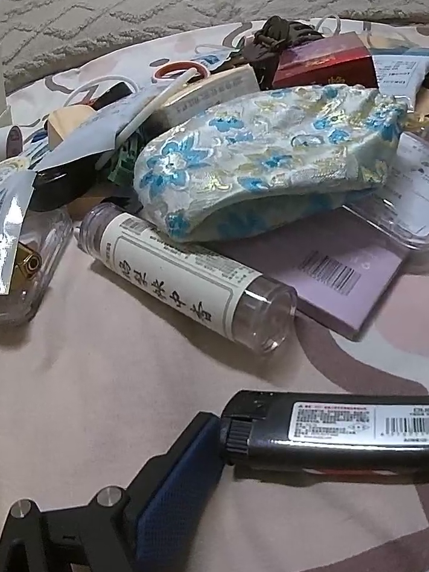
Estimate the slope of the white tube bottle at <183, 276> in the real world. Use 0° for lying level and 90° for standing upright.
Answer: 4 degrees
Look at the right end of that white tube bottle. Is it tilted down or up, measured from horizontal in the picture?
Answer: down
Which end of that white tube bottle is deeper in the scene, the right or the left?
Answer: left
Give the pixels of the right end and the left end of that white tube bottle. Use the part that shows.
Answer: <288, 334> and <84, 216>
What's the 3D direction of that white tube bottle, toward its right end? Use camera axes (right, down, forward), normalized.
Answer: [0.75, 0.40, -0.53]
